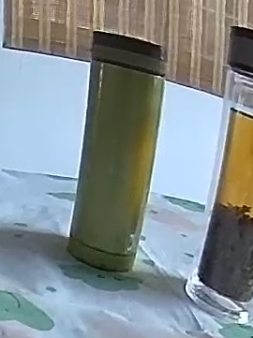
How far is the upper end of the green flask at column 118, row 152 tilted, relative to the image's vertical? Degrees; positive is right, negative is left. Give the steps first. Ends: upper column 130, row 36; lower column 98, row 269
Result: 8
